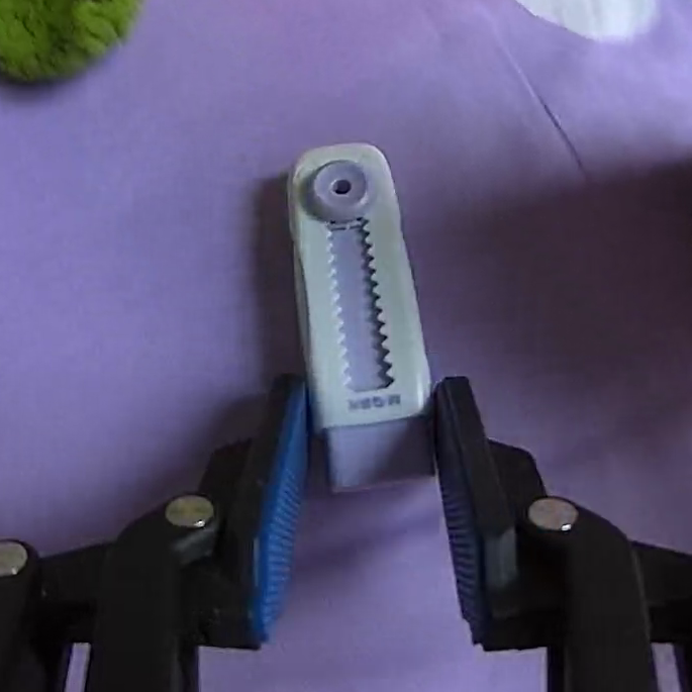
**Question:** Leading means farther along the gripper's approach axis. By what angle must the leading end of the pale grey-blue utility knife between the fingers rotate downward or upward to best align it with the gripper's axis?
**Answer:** Turn it 48° down

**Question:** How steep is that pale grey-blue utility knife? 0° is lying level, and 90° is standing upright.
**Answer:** 3°

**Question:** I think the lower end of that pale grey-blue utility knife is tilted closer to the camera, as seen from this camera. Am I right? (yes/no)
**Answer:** Yes

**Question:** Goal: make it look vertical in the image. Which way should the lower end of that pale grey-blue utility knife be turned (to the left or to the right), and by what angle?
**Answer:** Turn it 6° left

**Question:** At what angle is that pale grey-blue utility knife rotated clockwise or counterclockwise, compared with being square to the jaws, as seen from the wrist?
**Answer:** 9° CCW

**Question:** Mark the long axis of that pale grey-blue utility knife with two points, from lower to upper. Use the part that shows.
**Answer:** x=379, y=487 and x=341, y=144

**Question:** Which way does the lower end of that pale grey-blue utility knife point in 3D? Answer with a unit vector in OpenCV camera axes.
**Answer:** (0.10, 0.95, -0.30)

